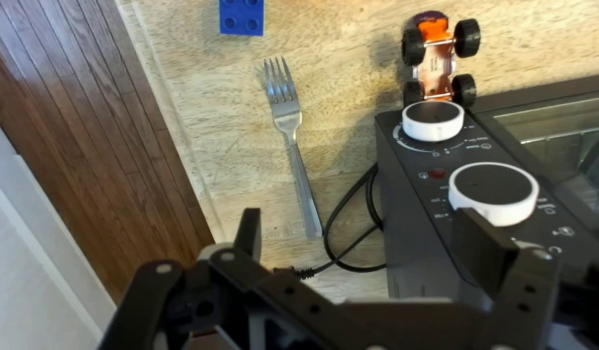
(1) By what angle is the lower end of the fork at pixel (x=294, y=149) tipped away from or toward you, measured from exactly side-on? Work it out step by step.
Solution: Ends: lower (x=315, y=237); upper (x=272, y=57)
Axis, upper to lower (right, down, forward): (0.21, 0.86, 0.46)
Result: away from me by 25°
